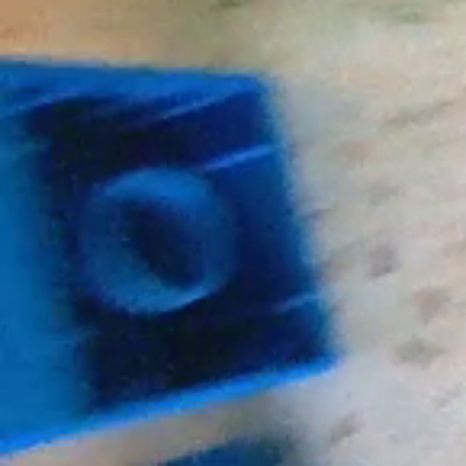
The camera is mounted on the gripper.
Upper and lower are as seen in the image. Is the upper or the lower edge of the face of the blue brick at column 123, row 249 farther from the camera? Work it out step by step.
Normal (right, down, forward): (0.71, -0.28, -0.65)
Result: upper
